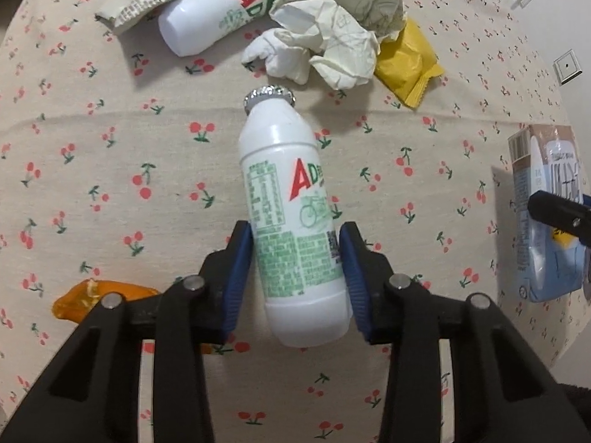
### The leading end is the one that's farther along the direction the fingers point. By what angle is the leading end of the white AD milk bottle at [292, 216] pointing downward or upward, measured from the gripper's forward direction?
56 deg up

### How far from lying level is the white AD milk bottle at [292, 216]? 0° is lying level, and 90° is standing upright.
0 deg

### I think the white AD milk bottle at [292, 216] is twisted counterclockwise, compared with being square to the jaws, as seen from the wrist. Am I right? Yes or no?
yes

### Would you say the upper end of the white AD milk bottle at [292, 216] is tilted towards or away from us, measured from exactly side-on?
away

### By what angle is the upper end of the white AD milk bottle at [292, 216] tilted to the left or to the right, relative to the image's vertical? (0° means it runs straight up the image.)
10 deg left

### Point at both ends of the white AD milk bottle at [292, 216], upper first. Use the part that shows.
[270, 84] and [316, 346]

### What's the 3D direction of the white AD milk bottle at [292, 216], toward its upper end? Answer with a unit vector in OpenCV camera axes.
[-0.17, -0.98, 0.10]

